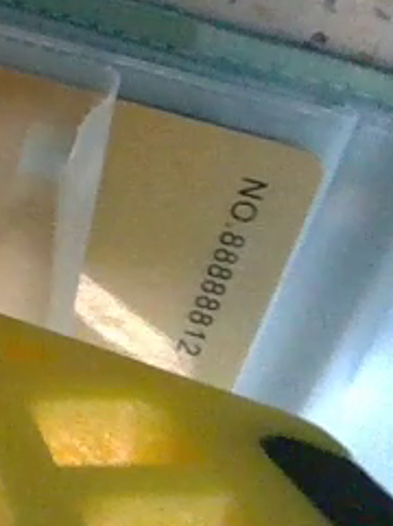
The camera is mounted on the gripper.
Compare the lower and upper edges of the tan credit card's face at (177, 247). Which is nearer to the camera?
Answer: upper
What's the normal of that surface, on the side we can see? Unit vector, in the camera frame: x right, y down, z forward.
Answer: x=0.12, y=0.52, z=-0.85
